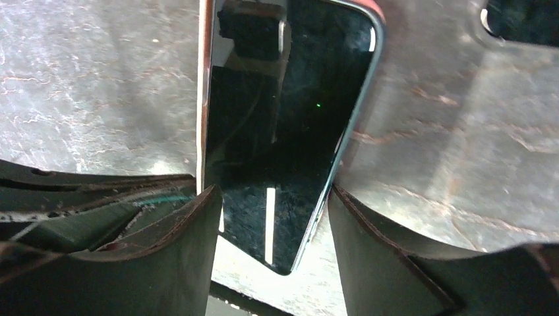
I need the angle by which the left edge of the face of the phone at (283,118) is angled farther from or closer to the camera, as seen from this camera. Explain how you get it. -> Normal (right, down, forward): x=-0.39, y=0.42, z=-0.82
Result: Farther from the camera by 23°
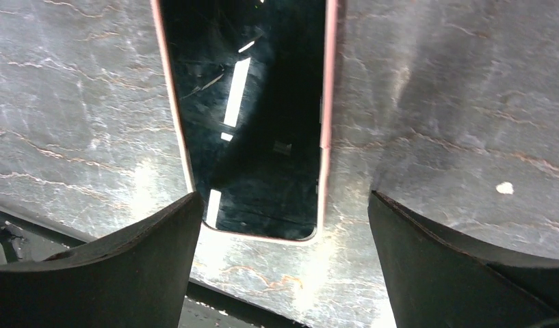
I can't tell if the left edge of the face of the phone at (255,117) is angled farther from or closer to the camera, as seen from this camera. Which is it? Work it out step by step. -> Normal (right, down, forward): x=-0.24, y=0.44, z=-0.87
Result: Farther from the camera
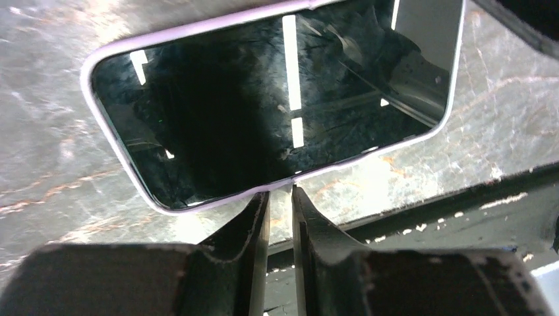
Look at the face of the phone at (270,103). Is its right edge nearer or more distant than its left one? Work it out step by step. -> Normal (right, down, forward): x=0.26, y=0.49, z=-0.83
Result: More distant
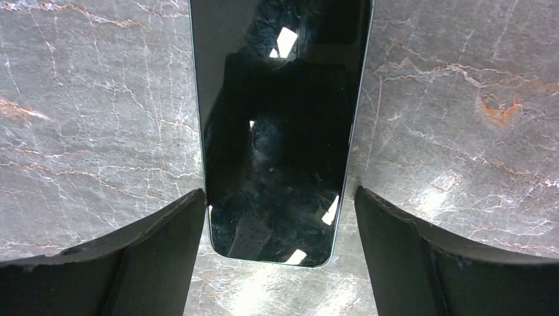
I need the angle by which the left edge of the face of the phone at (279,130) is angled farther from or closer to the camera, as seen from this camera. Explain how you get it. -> Normal (right, down, forward): x=-0.07, y=0.42, z=-0.90
Result: Farther from the camera by 4°
